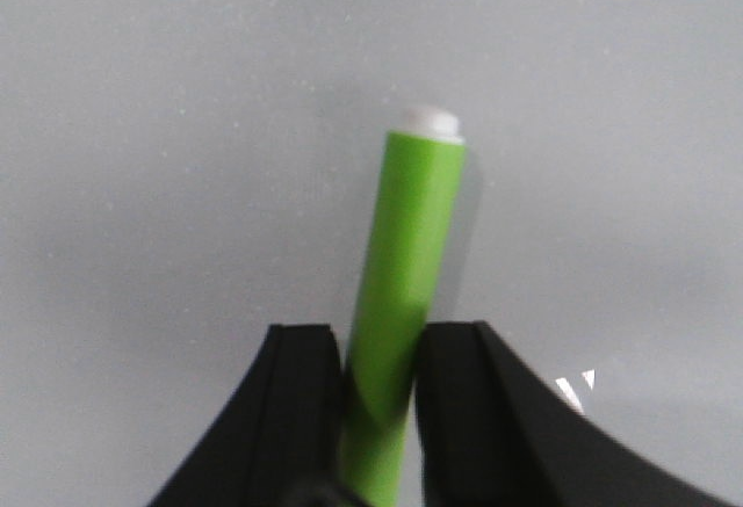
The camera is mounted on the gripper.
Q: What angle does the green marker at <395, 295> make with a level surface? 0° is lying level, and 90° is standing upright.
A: 1°
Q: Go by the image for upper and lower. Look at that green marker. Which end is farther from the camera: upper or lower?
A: the lower end
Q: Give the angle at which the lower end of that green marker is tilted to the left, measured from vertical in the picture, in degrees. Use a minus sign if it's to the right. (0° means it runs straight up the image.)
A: 11
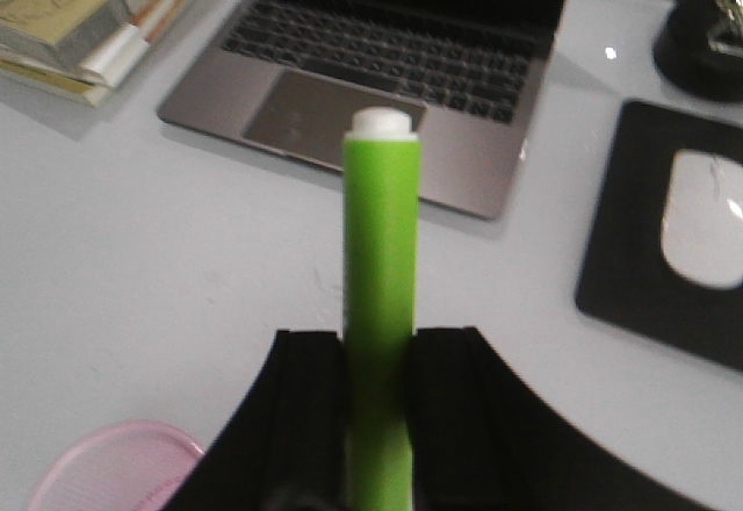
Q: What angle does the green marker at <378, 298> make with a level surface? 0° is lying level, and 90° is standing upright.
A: 45°
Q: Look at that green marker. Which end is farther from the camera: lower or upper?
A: the lower end
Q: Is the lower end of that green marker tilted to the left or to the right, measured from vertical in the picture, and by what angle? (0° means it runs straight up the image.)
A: 1° to the left
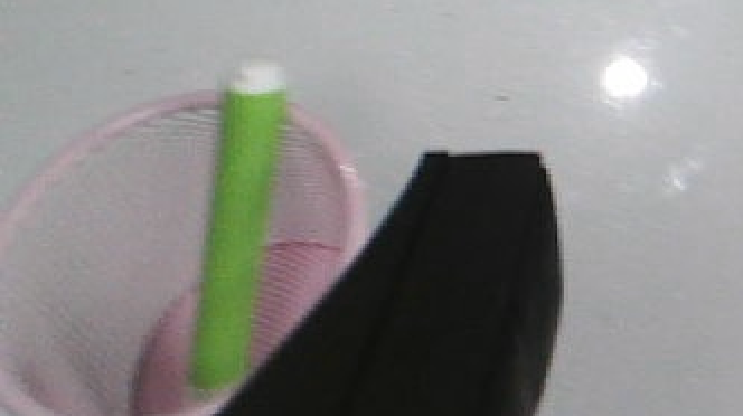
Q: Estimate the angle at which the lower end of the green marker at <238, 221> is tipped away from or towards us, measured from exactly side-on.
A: 2° away from us
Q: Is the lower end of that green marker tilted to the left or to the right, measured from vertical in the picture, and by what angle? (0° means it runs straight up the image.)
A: 7° to the left
